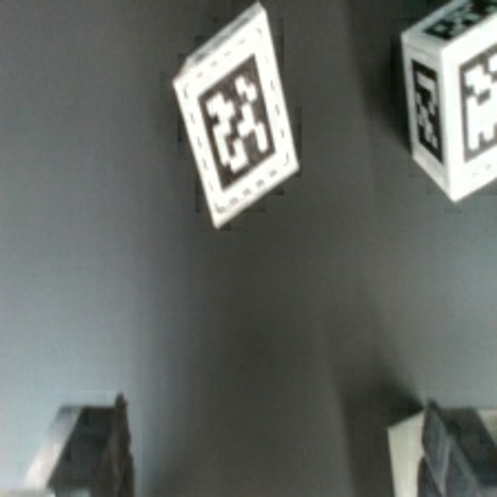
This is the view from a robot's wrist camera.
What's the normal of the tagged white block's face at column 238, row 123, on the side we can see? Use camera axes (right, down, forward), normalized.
x=0.02, y=0.38, z=-0.92
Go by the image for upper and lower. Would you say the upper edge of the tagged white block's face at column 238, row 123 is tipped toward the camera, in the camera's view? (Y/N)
Y
